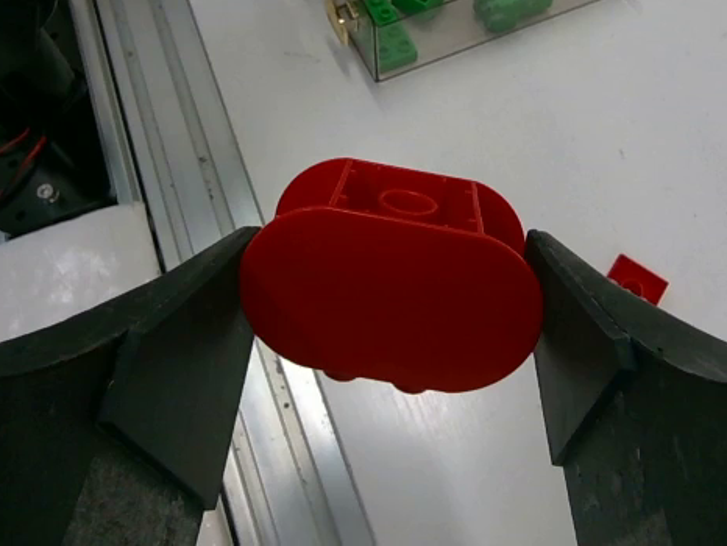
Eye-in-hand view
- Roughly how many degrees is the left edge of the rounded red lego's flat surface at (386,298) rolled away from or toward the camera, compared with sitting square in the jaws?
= away by 4 degrees
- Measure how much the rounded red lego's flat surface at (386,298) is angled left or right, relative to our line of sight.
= left by 8 degrees
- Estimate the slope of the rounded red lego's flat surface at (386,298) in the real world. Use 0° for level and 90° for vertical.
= 44 degrees
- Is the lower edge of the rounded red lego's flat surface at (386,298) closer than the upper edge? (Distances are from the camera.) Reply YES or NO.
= NO
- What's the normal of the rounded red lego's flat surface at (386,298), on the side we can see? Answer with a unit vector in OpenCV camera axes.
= [-0.15, 0.41, -0.90]
